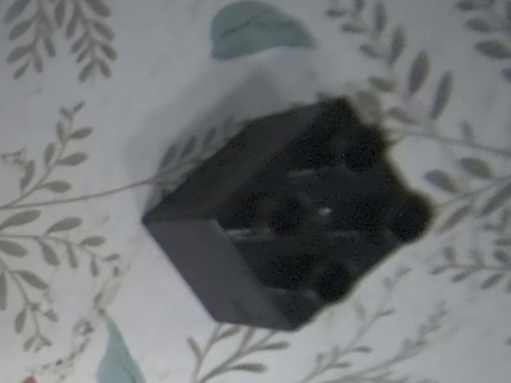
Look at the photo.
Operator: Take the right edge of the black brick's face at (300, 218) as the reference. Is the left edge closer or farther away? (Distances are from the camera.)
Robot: closer
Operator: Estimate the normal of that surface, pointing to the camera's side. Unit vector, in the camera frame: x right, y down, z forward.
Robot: (0.66, -0.03, -0.75)
